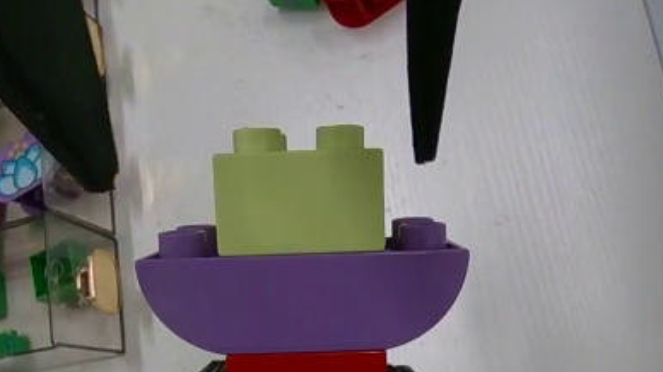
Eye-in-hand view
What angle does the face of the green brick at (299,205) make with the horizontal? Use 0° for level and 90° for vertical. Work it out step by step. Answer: Normal (right, down, forward): [0.00, 0.02, -1.00]
Up: [-0.31, -0.32, -0.90]
Result: 27°
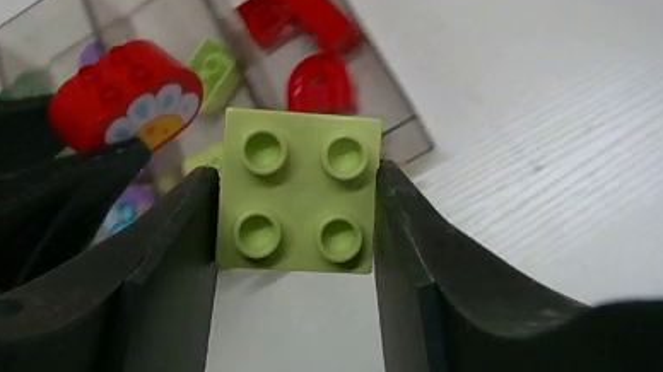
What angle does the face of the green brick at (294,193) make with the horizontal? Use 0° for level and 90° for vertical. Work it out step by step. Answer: Normal (right, down, forward): [0.09, 0.06, -0.99]
Up: [-0.28, -0.20, -0.94]
Result: 27°
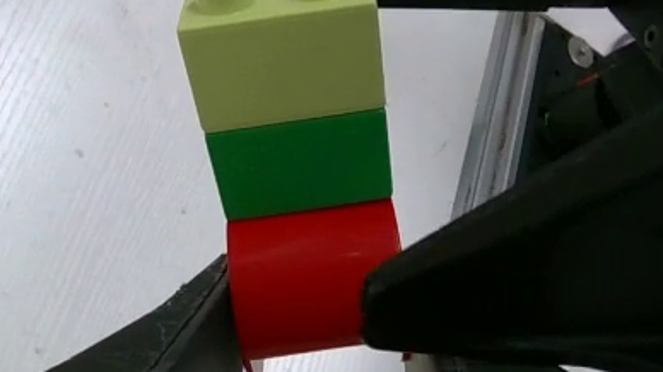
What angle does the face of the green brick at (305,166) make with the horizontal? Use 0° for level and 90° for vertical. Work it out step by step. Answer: Normal (right, down, forward): [0.08, 0.55, -0.83]
Up: [0.48, -0.26, -0.84]
Result: 54°
